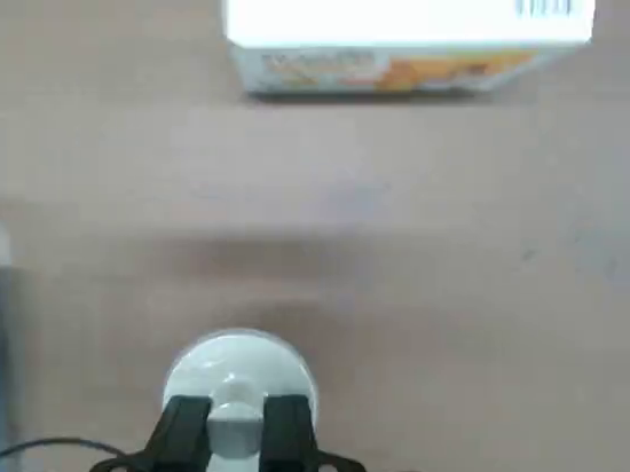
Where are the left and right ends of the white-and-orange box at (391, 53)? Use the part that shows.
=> (227, 61) and (589, 43)
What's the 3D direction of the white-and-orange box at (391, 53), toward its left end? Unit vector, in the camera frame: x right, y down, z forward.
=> x=-1.00, y=0.00, z=0.00
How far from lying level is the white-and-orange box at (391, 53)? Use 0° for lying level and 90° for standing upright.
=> 6°.
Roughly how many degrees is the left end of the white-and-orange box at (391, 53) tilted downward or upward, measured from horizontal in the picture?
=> 3° downward.
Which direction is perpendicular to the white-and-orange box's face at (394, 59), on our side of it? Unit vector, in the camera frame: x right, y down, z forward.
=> x=0.00, y=1.00, z=0.06
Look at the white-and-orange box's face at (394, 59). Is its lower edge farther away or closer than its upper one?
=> Farther away.
